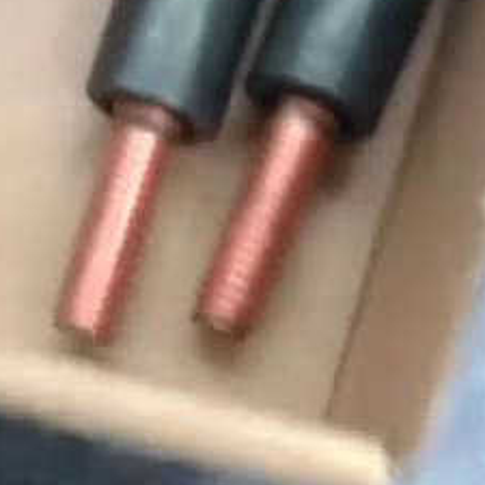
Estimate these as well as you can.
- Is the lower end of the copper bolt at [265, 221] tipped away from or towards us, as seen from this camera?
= towards
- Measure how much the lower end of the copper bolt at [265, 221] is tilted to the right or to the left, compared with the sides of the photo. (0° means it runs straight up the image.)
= left by 25 degrees
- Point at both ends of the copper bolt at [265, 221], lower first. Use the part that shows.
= [213, 330] and [320, 105]
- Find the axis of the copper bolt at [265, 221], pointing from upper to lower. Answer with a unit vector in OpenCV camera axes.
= (-0.42, 0.89, -0.15)
